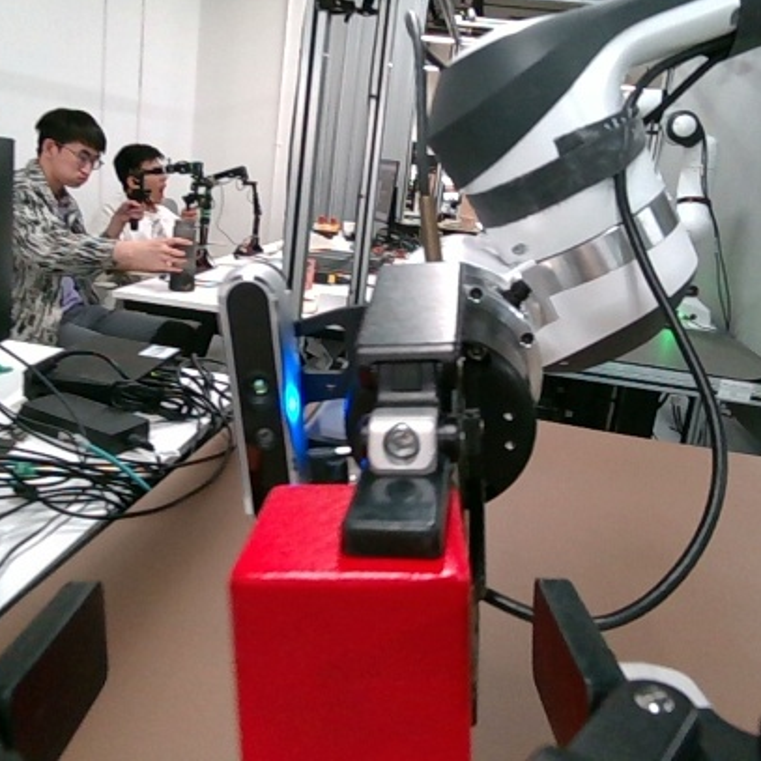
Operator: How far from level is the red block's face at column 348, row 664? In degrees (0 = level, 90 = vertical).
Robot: 88 degrees.
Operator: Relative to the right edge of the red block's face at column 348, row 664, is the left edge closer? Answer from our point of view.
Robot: No.
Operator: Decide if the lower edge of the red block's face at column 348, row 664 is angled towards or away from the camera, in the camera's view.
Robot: Away from the camera.
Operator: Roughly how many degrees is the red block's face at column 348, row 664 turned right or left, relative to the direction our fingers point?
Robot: Left by 6 degrees.
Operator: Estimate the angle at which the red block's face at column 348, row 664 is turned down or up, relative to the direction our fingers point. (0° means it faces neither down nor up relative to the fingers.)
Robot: Down by 4 degrees.
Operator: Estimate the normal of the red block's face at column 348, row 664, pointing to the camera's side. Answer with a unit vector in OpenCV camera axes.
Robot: x=-0.09, y=0.24, z=-0.97
